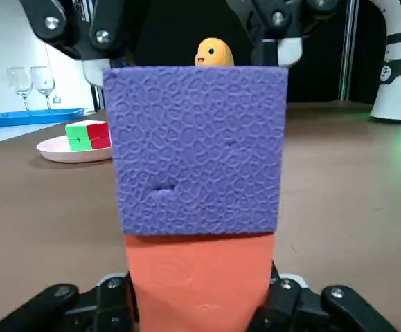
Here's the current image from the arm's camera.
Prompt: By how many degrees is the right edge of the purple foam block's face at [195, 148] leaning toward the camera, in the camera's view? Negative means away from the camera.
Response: 4

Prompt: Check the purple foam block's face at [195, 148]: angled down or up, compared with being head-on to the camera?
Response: down

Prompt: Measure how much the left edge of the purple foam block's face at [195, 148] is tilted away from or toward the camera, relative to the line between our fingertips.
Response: toward the camera by 3°

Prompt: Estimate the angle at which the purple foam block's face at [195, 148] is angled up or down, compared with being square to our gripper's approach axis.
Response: down by 8°

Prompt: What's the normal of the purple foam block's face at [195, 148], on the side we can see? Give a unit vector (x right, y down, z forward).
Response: (-0.05, 0.25, -0.97)

